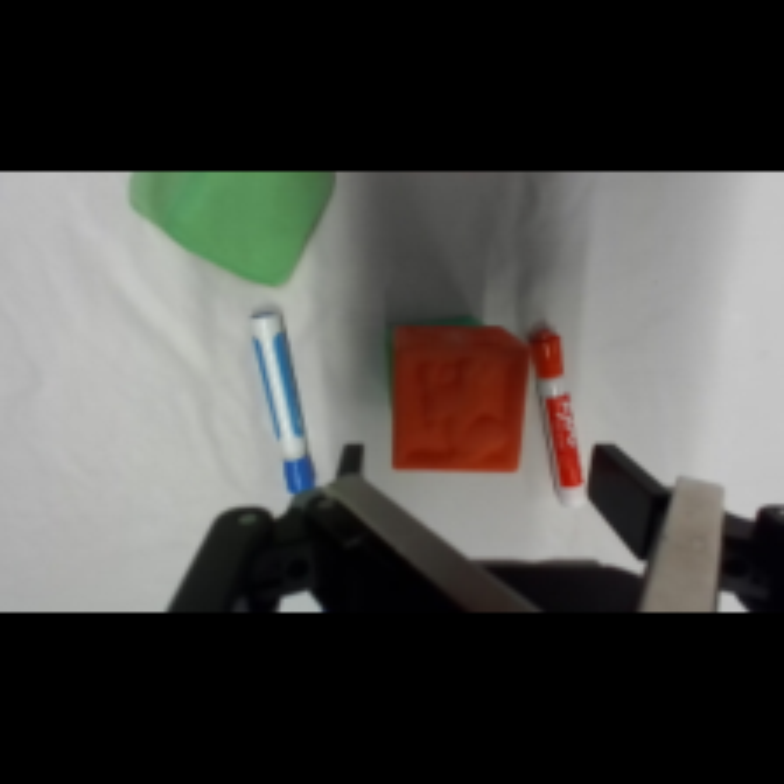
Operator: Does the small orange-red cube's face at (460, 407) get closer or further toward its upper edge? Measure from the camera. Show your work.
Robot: Normal (right, down, forward): (-0.02, 0.29, -0.96)
Result: closer
